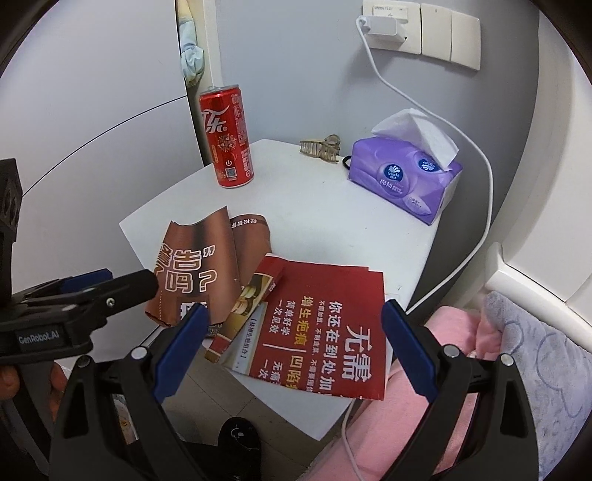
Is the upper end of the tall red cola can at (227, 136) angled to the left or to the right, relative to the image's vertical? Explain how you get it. Ends: upper (217, 87); lower (238, 186)
Result: To the left
